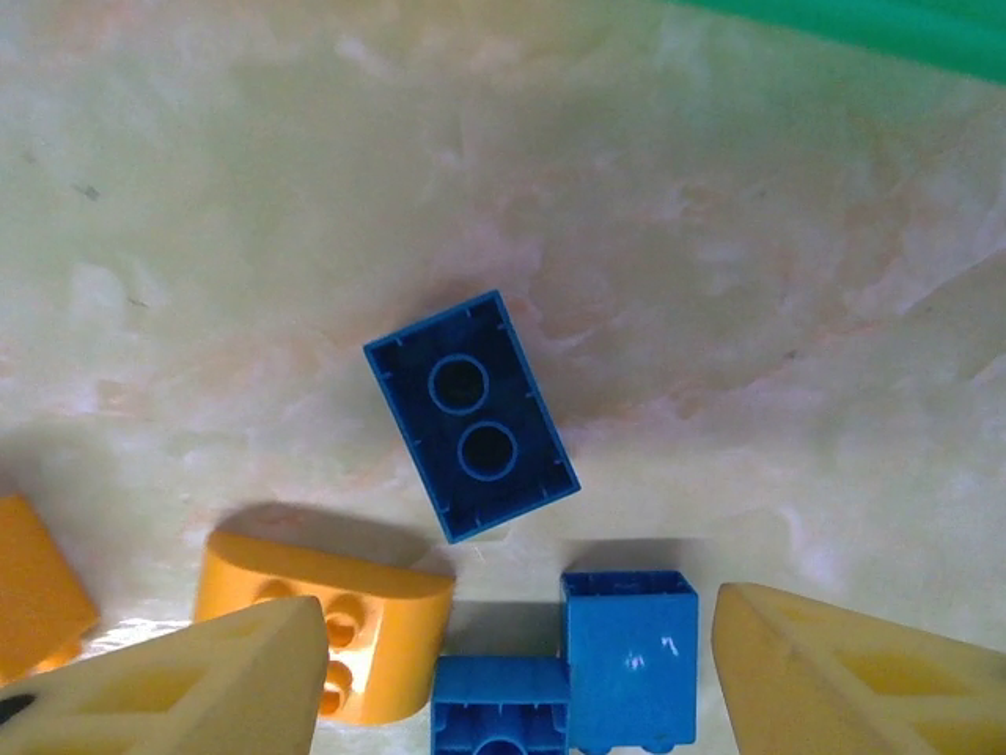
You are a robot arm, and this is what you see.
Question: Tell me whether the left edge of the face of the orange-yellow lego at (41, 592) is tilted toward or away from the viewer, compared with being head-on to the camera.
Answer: toward

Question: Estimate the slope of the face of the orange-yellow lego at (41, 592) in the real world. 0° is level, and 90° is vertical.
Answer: 88°

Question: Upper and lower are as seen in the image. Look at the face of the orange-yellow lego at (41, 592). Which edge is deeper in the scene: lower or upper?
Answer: upper

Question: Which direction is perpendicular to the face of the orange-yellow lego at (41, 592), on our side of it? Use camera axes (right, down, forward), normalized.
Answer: x=0.88, y=-0.47, z=-0.04

